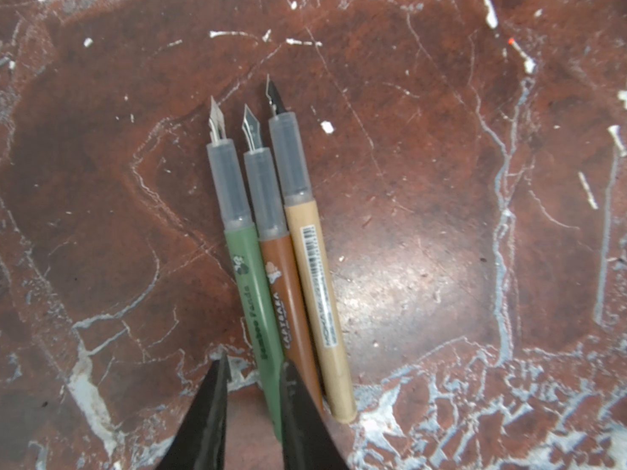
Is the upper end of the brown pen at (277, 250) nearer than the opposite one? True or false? true
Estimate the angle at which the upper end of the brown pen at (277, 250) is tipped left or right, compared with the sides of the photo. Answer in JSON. {"direction": "left", "degrees": 12}
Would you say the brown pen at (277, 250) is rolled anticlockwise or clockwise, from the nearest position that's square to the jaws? anticlockwise
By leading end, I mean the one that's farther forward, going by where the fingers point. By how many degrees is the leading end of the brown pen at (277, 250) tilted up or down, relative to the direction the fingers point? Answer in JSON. {"direction": "up", "degrees": 64}
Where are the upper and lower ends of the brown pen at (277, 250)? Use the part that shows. (246, 106) and (312, 415)
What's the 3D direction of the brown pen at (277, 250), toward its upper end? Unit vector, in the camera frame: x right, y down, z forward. (-0.21, -0.97, -0.12)
